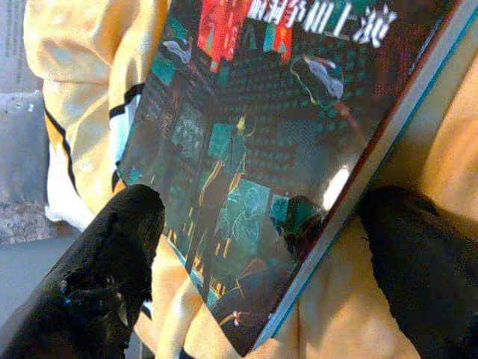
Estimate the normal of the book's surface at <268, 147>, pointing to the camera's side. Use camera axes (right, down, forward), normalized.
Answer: (-0.77, -0.04, -0.64)
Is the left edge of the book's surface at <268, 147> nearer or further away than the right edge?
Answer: Further away
